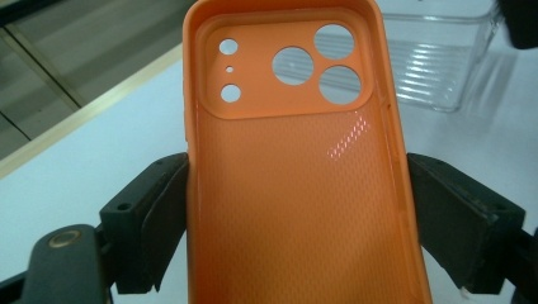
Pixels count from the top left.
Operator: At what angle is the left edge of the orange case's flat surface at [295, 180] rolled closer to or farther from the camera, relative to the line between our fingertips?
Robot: farther by 1 deg
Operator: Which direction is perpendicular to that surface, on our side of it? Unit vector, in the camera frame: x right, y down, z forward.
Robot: x=-0.02, y=-0.19, z=-0.98
